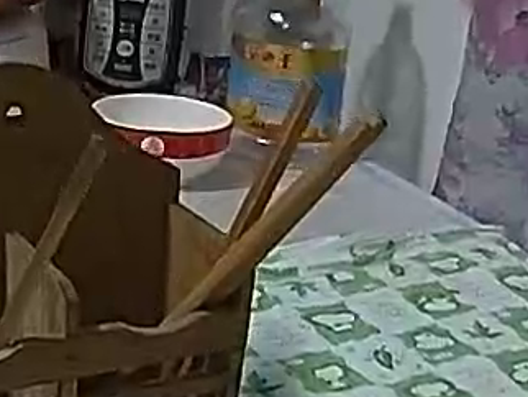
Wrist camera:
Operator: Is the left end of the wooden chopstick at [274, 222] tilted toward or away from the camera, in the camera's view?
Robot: Away
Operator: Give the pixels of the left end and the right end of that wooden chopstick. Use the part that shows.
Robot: [168, 329] and [381, 117]
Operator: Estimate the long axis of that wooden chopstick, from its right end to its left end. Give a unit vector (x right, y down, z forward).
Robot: x=-0.64, y=0.66, z=0.39
